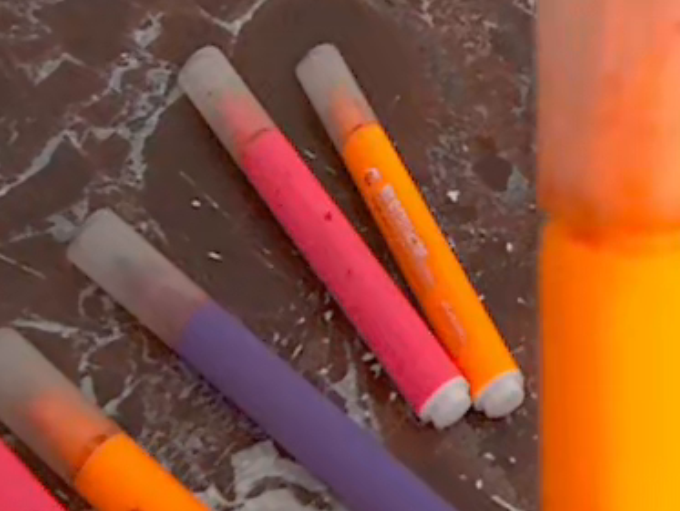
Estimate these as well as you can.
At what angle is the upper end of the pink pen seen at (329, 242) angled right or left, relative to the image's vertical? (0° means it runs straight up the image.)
left by 37 degrees
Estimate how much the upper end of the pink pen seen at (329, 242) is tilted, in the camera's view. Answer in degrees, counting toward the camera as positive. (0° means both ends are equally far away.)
-29
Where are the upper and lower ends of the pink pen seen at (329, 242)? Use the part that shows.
(191, 56) and (460, 418)
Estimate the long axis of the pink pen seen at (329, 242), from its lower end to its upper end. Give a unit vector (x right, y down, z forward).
x=-0.54, y=-0.70, z=0.46
